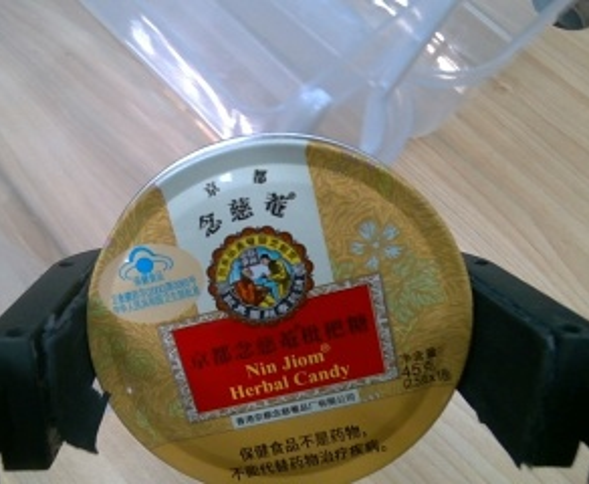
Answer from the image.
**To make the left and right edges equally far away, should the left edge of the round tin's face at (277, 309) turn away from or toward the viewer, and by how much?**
turn it away from the viewer by 5 degrees

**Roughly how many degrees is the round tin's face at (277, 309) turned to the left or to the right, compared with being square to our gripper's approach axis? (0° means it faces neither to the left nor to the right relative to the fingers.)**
to the left by 1 degree

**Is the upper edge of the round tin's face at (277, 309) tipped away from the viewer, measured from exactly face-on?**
no

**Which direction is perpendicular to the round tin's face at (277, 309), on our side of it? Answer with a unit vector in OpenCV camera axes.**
x=0.12, y=0.23, z=-0.96

